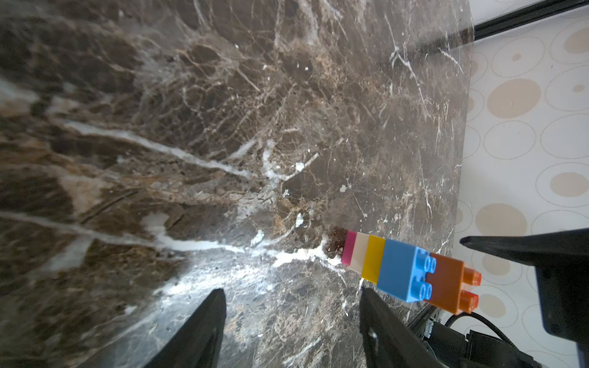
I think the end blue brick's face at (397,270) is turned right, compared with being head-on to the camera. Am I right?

No.

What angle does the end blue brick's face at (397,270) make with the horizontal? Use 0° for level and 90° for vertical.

82°.

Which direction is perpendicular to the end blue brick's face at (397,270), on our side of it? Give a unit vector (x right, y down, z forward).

(-0.77, -0.31, -0.56)

